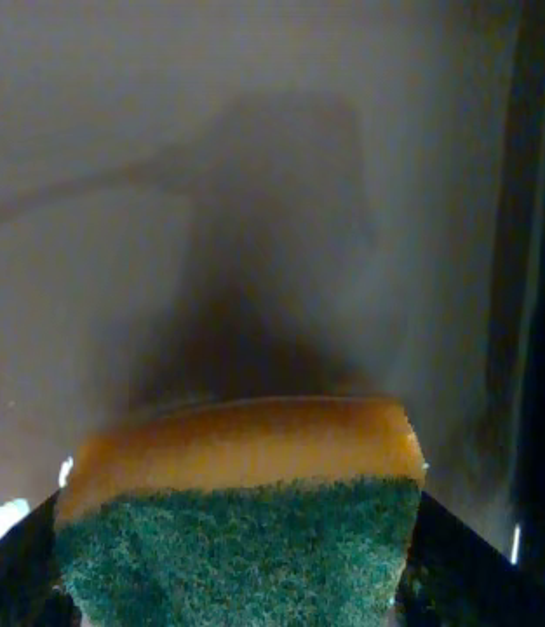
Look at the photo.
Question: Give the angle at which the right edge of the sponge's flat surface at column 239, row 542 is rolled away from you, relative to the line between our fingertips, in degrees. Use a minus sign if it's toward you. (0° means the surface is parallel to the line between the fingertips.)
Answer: 0

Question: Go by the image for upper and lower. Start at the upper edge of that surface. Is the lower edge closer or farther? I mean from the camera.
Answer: farther

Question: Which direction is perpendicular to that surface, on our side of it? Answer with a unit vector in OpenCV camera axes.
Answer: x=0.05, y=0.18, z=-0.98

